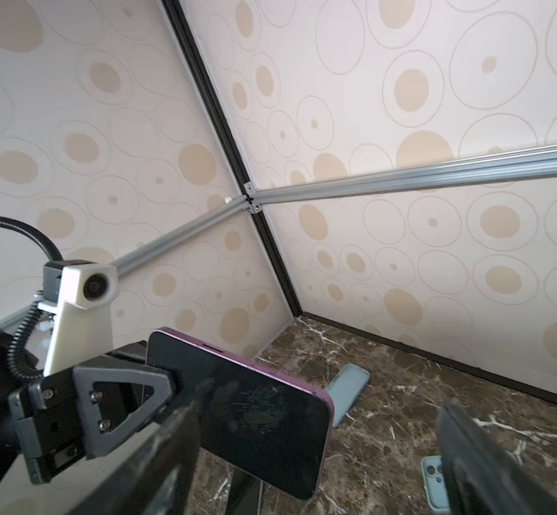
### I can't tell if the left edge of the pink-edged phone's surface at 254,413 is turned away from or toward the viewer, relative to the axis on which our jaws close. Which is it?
Away.

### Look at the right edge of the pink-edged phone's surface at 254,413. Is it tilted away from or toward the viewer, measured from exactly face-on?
Toward.

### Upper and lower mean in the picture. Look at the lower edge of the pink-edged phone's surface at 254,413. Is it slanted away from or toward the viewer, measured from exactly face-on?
Away.

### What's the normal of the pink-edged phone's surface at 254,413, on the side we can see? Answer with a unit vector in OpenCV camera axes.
(-0.46, 0.07, -0.88)

